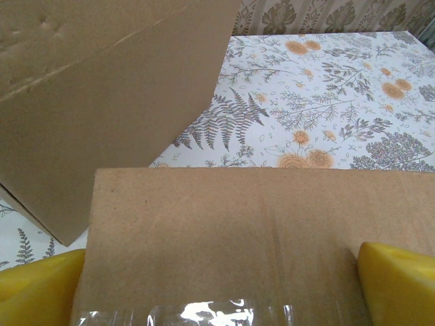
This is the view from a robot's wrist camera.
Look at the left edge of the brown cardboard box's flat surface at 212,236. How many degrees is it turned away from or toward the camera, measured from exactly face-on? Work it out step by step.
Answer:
Normal (right, down, forward): x=0.14, y=-0.56, z=-0.82
Result: toward by 7°
